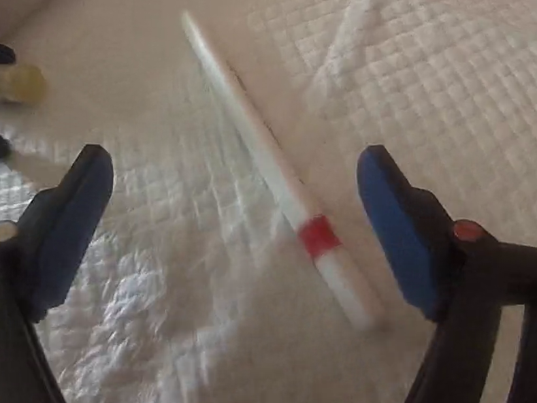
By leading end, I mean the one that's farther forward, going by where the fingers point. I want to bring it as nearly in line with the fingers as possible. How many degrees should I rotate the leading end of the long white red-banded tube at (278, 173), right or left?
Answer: turn it 29° right
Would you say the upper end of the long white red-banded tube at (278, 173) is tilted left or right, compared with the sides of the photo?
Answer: left
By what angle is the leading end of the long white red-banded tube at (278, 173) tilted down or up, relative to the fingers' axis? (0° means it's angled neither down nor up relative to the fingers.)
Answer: 31° up
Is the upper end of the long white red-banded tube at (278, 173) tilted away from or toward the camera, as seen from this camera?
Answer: away
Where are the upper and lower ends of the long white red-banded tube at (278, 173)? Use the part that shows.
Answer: (183, 12) and (374, 329)
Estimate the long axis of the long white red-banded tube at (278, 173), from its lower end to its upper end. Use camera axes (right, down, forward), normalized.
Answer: (-0.47, -0.84, 0.29)
